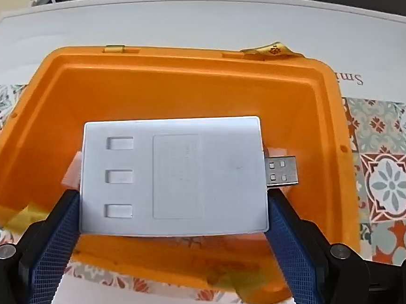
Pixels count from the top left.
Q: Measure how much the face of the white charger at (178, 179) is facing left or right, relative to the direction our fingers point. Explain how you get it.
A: Normal (right, down, forward): [0.02, -0.22, -0.97]
Fingers: [-0.10, -0.37, 0.92]
Result: 6 deg left.
